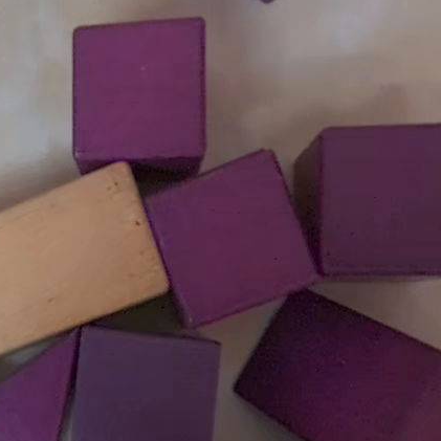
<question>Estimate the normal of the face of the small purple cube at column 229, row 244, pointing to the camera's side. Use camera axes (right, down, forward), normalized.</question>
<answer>[0.11, -0.12, -0.99]</answer>
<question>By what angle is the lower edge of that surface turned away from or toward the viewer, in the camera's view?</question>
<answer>5° toward the viewer</answer>
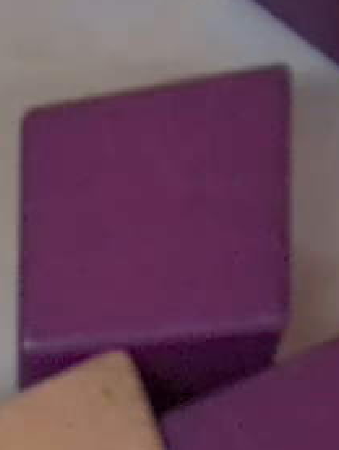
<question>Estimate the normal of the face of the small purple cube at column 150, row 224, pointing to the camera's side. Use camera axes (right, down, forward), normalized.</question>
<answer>[0.07, -0.52, -0.85]</answer>
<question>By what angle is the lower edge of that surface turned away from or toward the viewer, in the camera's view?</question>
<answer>32° toward the viewer</answer>
